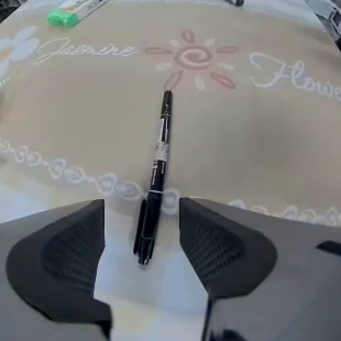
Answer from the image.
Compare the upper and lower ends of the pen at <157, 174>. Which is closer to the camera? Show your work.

Ends: upper <170, 90>; lower <139, 264>
Axis, lower to upper (right, down, forward): (0.14, -0.97, 0.20)
Result: lower

